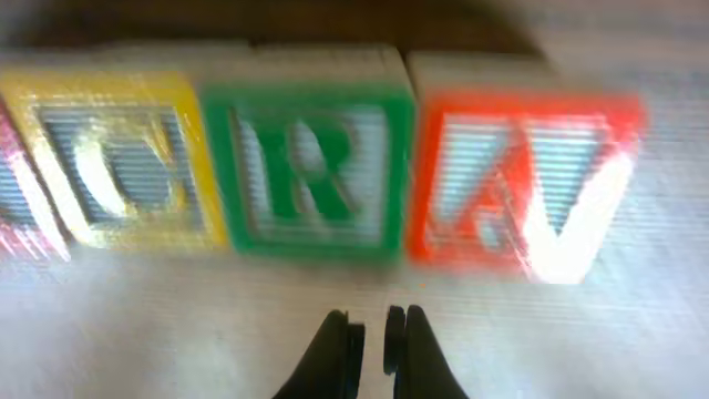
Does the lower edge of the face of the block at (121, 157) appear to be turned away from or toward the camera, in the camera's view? away
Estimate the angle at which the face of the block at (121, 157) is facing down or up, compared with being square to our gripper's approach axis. 5° down
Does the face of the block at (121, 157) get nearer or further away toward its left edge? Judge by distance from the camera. further away
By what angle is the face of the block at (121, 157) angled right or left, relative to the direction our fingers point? 5° left
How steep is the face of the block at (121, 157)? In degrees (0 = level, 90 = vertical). 2°
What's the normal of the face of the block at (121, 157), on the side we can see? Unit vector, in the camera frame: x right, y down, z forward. x=-0.08, y=0.49, z=-0.87
